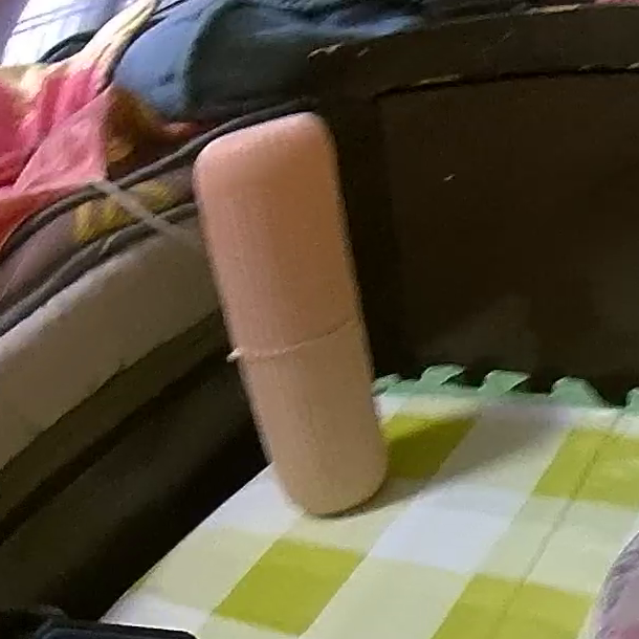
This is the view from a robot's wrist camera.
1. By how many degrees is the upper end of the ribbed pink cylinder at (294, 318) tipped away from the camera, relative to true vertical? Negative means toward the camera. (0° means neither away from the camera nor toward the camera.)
0
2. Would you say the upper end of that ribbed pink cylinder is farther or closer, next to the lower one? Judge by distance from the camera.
closer
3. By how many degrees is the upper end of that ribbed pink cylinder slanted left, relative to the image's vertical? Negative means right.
13
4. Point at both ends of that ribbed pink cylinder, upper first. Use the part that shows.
(256, 124) and (346, 512)
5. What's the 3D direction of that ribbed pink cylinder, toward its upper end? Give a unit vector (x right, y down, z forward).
[-0.24, -0.92, -0.32]
